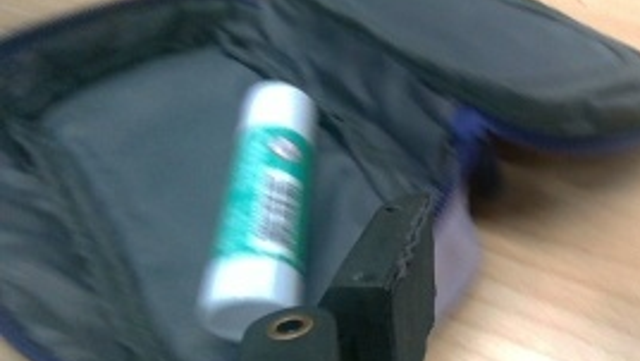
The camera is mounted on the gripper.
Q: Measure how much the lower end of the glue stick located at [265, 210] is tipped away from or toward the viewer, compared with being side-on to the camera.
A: 41 deg toward.
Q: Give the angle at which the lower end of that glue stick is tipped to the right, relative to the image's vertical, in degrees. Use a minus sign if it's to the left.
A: -9
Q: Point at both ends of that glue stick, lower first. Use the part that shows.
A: [244, 341] and [285, 83]
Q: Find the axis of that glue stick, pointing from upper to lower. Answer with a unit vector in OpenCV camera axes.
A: [-0.06, 0.74, -0.67]
